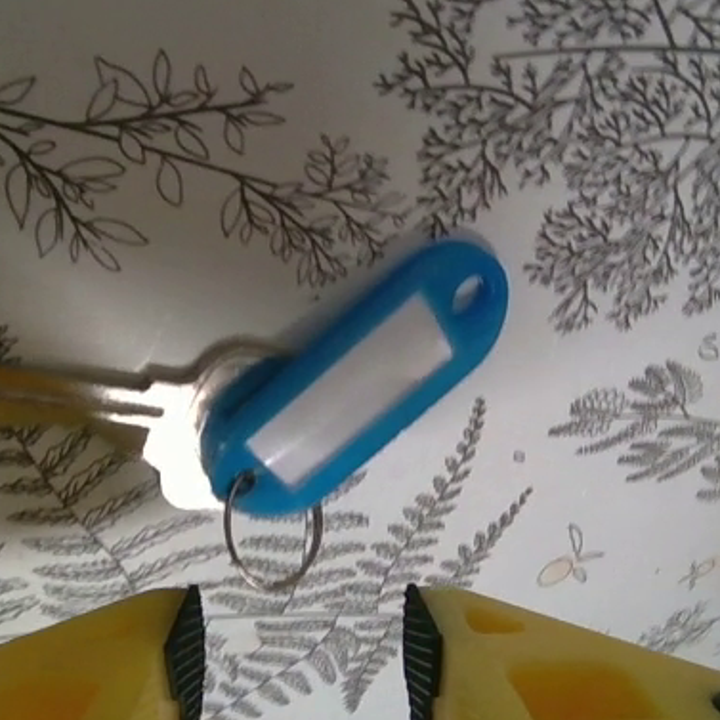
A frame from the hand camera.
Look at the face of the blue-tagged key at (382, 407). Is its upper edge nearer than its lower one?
yep
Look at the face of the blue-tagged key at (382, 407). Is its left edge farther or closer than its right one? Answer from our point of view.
closer
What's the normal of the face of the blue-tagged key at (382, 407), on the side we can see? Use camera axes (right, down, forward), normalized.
[0.44, 0.43, -0.79]
